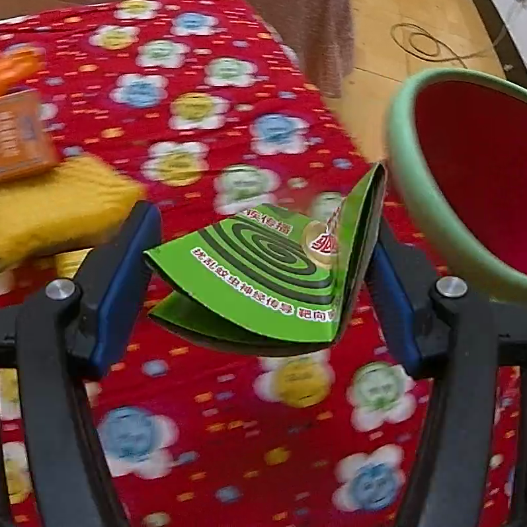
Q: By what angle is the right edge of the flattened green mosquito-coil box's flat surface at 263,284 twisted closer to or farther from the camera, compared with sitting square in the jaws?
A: 16° farther
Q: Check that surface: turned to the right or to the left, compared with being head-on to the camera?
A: right
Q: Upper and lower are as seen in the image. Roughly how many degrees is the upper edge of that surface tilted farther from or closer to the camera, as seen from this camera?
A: 41° farther
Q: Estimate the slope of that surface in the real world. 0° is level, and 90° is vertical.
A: 21°
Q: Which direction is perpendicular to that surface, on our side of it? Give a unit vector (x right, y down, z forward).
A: x=0.29, y=-0.67, z=-0.68
